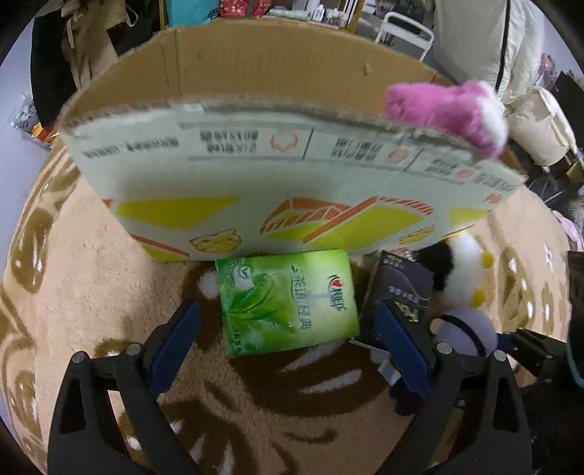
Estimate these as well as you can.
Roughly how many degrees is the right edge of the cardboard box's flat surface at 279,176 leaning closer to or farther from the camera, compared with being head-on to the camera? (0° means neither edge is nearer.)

8 degrees farther

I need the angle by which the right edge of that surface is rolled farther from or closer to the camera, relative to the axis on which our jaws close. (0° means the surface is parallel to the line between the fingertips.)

6 degrees farther

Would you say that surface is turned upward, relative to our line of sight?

no

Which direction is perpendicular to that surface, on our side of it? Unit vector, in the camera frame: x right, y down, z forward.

x=0.11, y=0.90, z=-0.42

